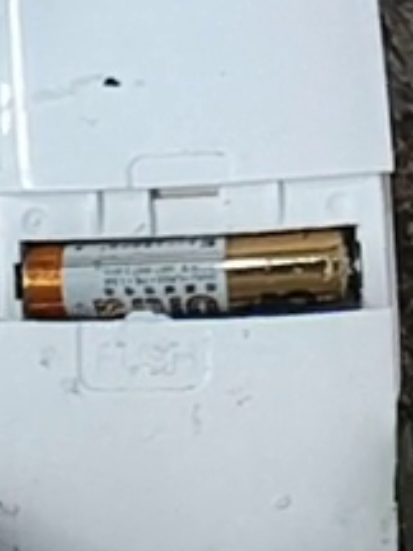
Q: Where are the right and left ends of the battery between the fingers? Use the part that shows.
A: 357,265 and 21,283
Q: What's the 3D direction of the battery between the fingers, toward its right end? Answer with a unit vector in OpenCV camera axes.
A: x=1.00, y=-0.05, z=-0.08
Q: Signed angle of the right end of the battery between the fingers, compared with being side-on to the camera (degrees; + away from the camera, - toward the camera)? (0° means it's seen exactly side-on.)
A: -6
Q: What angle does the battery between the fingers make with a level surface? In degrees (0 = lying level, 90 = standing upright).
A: 0 degrees
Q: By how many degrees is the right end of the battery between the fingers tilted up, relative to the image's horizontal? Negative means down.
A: 3
